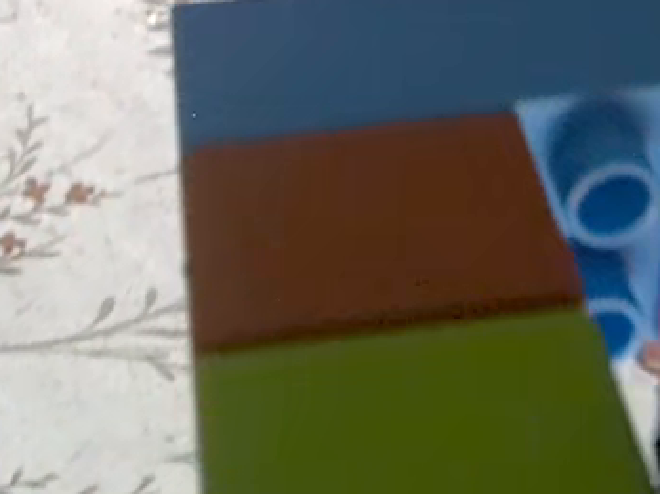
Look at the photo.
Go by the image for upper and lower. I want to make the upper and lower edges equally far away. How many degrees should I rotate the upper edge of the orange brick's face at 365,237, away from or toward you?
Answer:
Turn it 41° toward me
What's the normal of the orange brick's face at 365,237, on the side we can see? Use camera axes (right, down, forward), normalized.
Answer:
x=0.00, y=-0.65, z=-0.76
